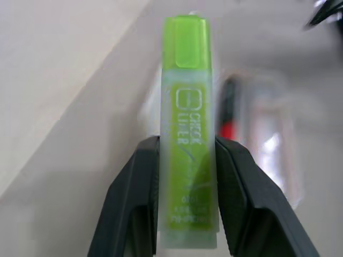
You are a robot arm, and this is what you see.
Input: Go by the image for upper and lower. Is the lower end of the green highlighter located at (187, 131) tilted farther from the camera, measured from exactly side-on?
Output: Nope
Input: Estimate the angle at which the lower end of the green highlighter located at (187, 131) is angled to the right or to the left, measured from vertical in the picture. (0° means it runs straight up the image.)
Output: 1 degree right
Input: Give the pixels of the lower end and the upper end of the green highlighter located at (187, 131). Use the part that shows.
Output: (189, 249) and (185, 15)
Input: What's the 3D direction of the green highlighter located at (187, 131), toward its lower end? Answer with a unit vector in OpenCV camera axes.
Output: (0.00, 0.96, -0.27)
